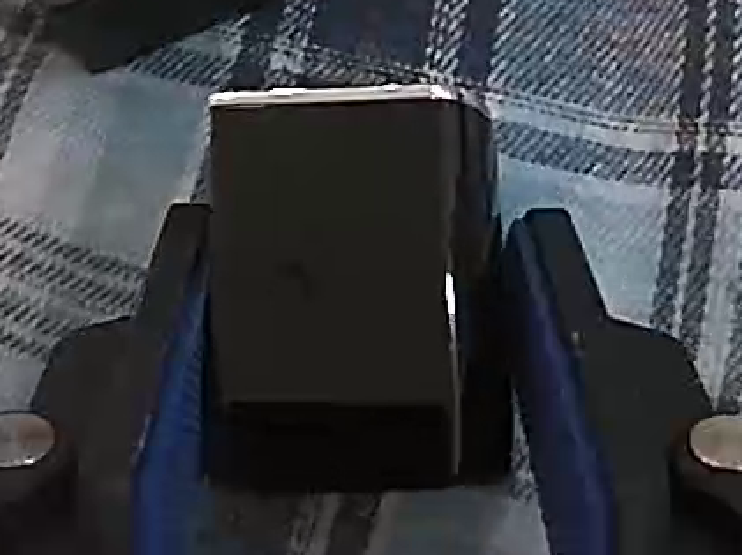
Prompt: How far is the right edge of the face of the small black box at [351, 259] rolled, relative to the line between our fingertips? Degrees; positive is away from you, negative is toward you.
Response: -2

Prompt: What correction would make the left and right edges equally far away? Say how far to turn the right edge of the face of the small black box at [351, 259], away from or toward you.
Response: turn it away from me by 2 degrees

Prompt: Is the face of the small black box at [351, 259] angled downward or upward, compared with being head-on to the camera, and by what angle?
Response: up by 14 degrees

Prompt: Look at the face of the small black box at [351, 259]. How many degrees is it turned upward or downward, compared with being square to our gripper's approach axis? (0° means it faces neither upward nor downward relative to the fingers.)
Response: up by 45 degrees

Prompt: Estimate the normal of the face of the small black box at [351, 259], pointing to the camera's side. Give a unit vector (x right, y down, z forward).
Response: (-0.02, -0.22, -0.97)

